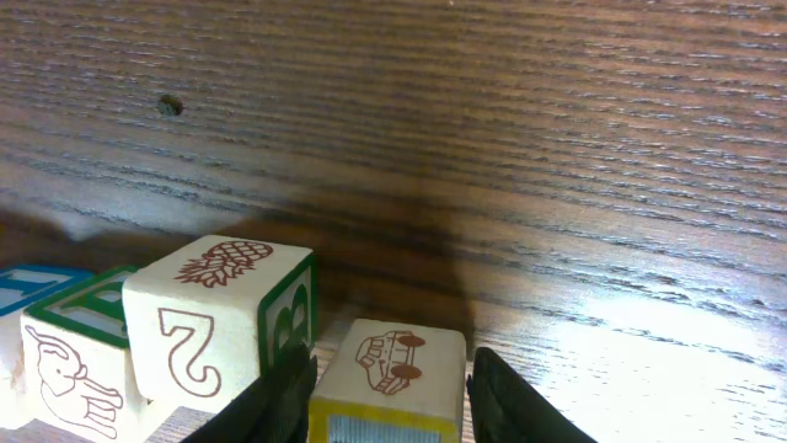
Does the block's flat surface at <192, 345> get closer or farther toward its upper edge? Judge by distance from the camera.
Closer.
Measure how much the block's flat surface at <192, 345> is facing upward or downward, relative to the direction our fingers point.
Up by 9 deg.
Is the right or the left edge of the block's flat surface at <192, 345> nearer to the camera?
Right.
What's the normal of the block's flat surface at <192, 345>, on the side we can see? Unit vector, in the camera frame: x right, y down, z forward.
[-0.16, 0.27, -0.95]
